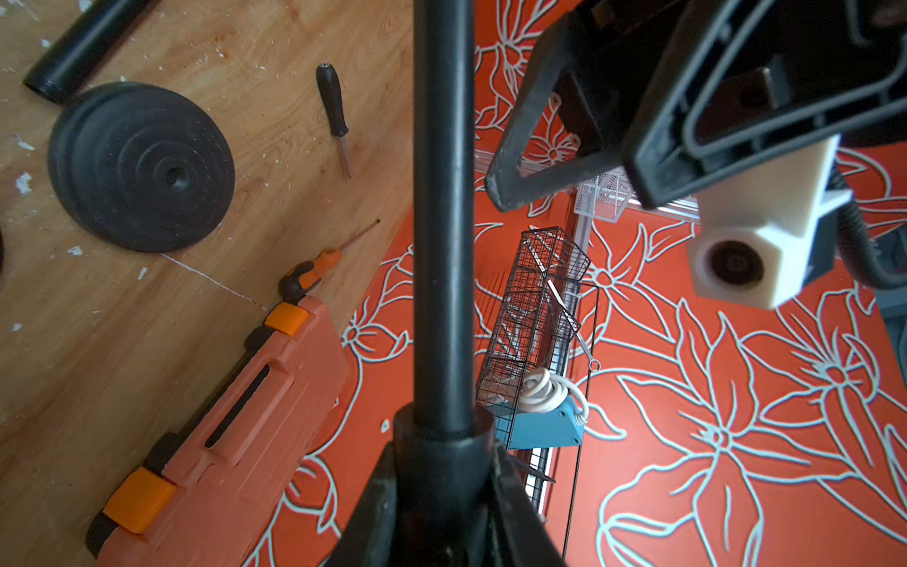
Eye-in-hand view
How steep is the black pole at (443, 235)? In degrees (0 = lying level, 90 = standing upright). 15°
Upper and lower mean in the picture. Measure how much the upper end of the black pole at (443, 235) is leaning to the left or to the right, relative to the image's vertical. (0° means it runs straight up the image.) right by 1°
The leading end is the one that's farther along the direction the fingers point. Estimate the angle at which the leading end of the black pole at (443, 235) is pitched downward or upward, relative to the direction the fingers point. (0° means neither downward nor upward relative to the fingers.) up by 64°
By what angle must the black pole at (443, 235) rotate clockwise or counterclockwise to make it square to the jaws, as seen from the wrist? turn it CCW by 1°
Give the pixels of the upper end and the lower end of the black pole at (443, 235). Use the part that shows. (447, 0) and (440, 438)
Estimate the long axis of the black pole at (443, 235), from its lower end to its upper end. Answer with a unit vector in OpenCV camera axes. (0.02, -1.00, -0.03)
